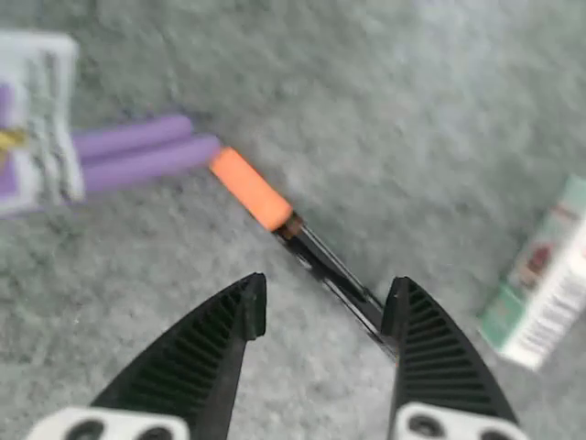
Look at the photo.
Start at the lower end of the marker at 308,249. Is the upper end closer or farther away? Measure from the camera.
Closer.

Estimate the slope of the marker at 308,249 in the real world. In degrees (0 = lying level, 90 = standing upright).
5 deg.

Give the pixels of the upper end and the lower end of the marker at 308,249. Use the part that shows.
217,154 and 404,349

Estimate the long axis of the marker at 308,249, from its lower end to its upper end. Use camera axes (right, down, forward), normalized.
[-0.65, -0.69, -0.31]

